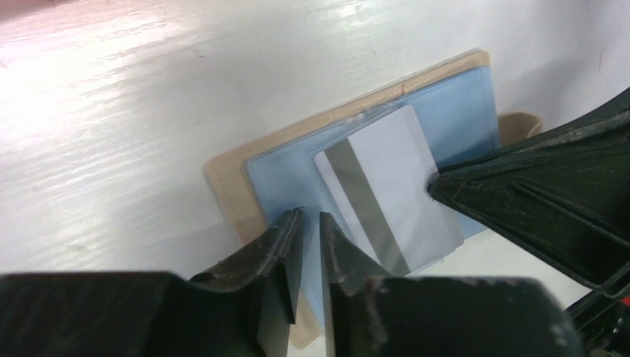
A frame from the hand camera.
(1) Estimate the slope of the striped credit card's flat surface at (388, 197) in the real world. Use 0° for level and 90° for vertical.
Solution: 4°
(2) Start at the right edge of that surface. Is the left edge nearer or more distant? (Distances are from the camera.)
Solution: nearer
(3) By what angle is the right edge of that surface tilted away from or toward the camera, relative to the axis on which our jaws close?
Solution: 20° away
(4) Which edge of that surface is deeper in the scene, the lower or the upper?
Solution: lower
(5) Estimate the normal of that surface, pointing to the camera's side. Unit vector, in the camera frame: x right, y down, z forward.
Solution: (0.32, 0.23, -0.92)
